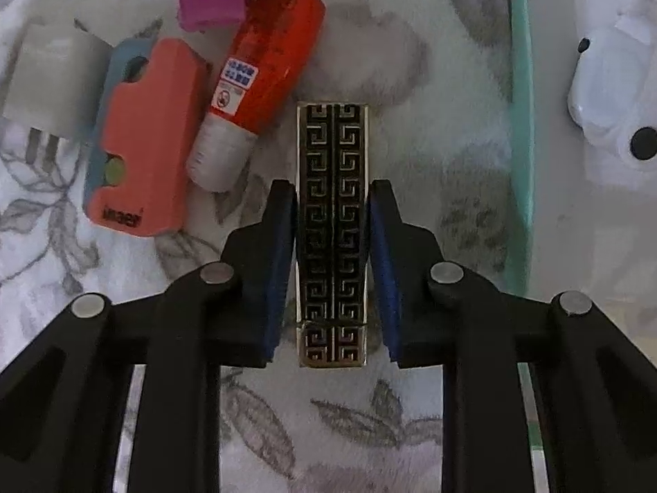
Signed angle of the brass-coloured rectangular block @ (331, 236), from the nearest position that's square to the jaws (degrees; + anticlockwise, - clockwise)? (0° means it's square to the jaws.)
2
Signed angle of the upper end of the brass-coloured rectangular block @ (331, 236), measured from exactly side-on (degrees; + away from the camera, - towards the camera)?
-9
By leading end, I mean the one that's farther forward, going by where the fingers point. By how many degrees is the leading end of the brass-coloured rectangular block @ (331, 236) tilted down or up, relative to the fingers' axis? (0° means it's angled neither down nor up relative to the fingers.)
up by 62°
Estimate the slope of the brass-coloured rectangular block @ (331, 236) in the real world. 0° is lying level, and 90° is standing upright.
5°
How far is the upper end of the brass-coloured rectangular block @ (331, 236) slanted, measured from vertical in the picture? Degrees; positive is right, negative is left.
-2
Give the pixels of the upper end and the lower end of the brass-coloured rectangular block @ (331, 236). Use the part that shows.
(326, 103) and (335, 367)
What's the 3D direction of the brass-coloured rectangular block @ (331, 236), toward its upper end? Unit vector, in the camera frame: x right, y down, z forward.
x=-0.03, y=-0.99, z=-0.17
